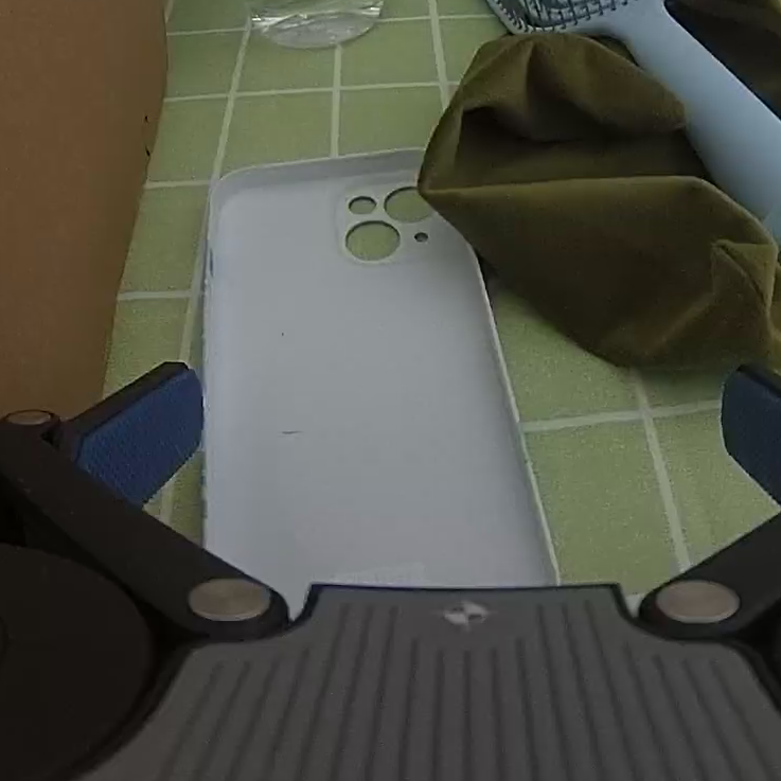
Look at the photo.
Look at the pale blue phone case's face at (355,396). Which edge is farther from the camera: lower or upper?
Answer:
Upper
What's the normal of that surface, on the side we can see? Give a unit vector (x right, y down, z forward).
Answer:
(-0.03, -0.54, -0.84)
